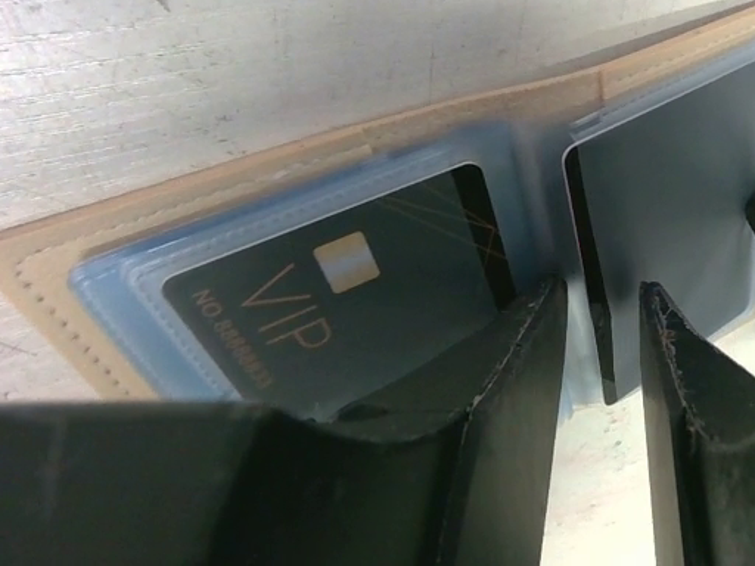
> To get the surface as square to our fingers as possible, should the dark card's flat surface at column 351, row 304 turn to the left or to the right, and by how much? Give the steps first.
Normal (right, down, forward): x=0.19, y=0.57, z=-0.80
Fingers: x=0.22, y=-0.83, z=0.51
Result: Turn it 30° left.
